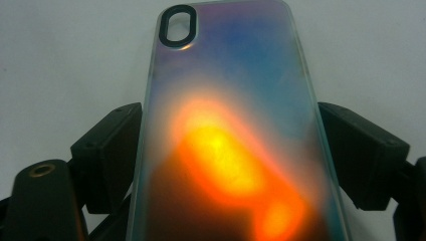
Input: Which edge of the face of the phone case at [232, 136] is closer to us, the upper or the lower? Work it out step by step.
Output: Normal (right, down, forward): (-0.09, -0.44, -0.90)
Result: lower
